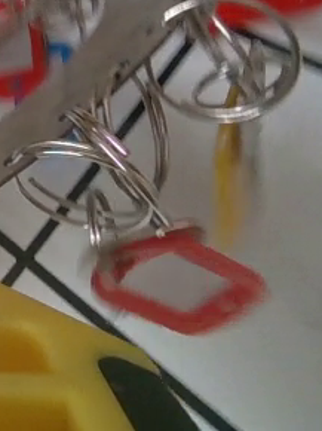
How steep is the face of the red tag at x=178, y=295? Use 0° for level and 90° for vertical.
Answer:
1°
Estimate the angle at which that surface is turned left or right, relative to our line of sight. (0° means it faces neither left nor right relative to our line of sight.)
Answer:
3° left
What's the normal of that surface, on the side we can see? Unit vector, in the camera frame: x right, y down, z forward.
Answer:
(-0.07, -0.19, -0.98)
